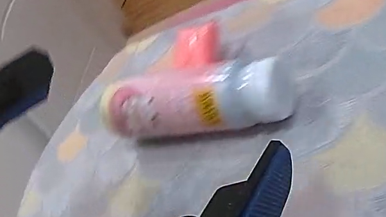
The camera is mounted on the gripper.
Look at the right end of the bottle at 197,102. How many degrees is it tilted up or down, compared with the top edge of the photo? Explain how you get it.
Ends: right 295,88; left 100,114
Result: 8° up
